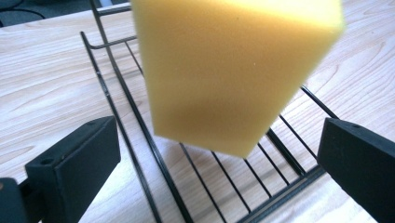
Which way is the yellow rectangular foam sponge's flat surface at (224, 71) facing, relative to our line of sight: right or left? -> Left.
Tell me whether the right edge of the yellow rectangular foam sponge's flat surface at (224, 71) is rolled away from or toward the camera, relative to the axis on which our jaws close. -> Toward.
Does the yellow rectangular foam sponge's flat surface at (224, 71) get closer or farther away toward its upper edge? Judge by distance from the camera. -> Closer.
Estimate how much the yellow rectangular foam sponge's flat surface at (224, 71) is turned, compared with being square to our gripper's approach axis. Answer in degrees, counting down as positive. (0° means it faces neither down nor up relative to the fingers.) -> 36
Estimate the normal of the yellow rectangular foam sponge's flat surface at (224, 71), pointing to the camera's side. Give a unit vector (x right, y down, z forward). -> [-0.24, 0.78, -0.58]
